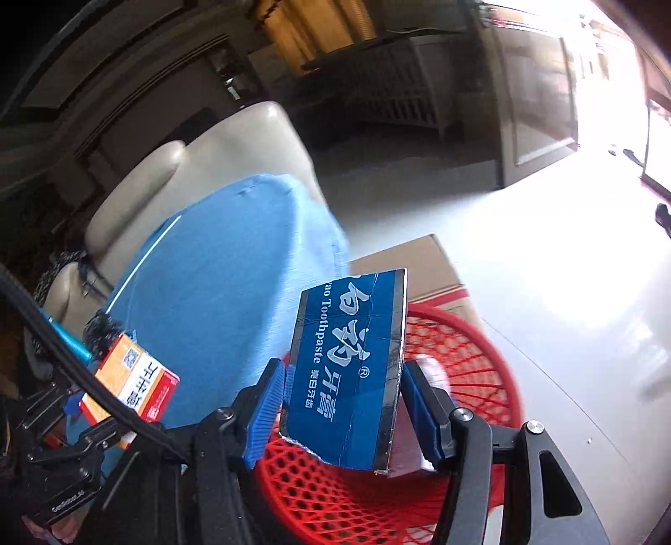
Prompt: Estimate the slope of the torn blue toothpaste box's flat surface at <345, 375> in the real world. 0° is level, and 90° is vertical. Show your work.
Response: Normal (right, down, forward): [-0.42, -0.50, -0.76]
Up: [-0.39, -0.63, -0.67]
Result: 9°

